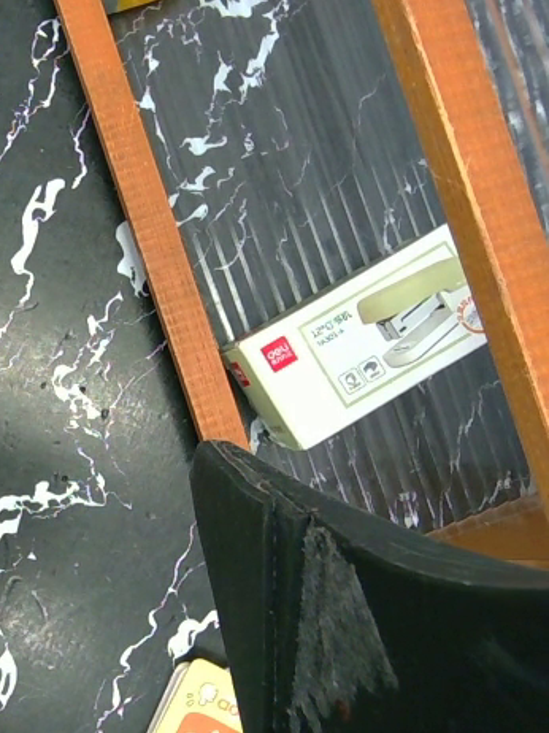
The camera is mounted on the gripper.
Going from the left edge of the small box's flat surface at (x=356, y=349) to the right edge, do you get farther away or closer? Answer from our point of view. farther away
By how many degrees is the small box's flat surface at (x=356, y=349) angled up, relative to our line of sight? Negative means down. 7
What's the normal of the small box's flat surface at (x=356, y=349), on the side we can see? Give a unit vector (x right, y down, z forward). x=0.31, y=-0.08, z=-0.95
